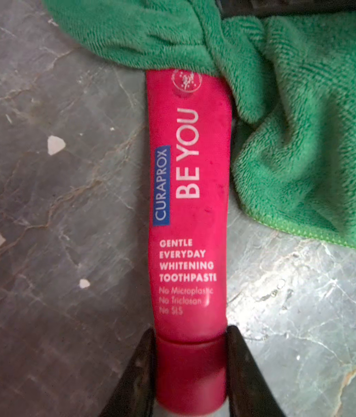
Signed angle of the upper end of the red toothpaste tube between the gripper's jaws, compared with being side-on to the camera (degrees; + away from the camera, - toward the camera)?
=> 10
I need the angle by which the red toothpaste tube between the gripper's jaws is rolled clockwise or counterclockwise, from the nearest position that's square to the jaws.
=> 1 degree counterclockwise
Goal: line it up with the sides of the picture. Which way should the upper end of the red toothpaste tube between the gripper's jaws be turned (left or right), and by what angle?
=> turn it 1 degree right
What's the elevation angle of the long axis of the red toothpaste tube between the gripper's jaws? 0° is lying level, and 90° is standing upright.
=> 7 degrees
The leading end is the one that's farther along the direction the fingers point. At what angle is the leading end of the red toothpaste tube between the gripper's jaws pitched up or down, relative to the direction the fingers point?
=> 51 degrees up
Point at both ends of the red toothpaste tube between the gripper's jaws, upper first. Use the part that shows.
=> column 185, row 69 and column 191, row 415
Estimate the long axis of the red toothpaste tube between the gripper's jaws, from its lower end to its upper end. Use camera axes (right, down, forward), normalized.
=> (-0.01, -0.98, 0.21)
